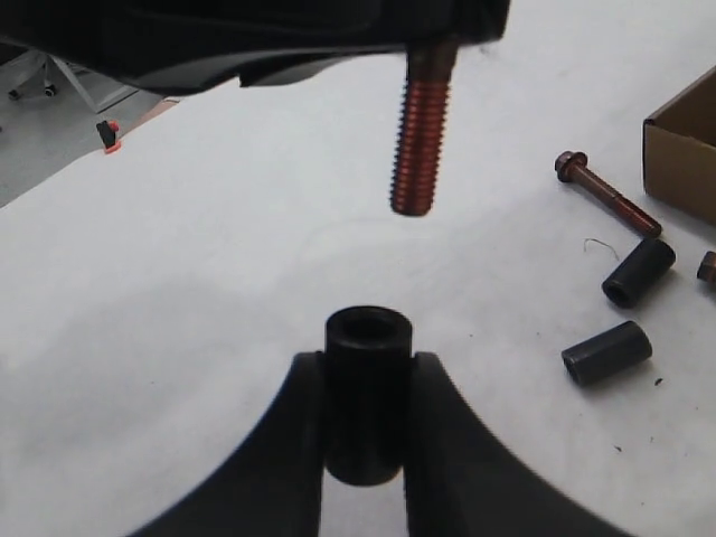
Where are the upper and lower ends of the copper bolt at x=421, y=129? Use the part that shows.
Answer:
x=433, y=36 and x=409, y=216
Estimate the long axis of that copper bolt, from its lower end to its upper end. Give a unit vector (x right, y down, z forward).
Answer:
[0.08, -0.89, -0.46]
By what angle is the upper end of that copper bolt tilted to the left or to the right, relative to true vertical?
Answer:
25° right.
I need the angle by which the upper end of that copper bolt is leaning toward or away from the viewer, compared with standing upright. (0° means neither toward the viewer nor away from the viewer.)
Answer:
20° away.
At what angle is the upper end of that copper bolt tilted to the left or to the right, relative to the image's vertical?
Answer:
8° right.
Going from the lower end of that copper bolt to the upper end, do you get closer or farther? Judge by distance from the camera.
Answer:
Closer.
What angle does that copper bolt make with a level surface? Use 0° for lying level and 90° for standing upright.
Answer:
59°.
